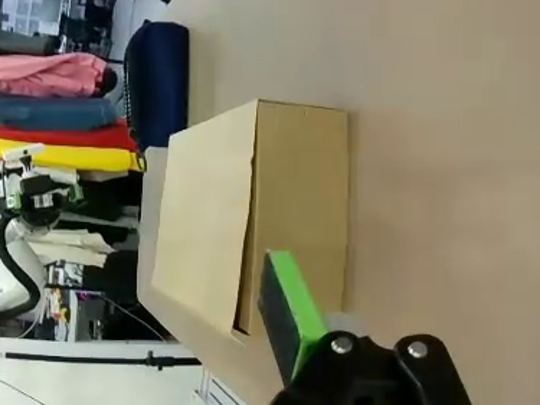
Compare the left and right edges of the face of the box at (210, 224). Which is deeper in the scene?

left

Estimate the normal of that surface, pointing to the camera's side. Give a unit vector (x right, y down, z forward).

[-0.89, -0.05, -0.46]

